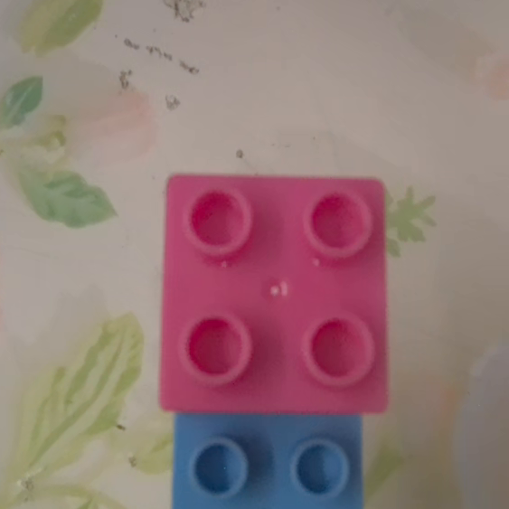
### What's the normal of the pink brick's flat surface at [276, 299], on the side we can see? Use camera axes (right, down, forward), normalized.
x=0.00, y=-0.19, z=-0.98

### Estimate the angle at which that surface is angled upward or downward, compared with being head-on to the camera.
7 degrees up.

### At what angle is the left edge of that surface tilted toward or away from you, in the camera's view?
2 degrees toward.

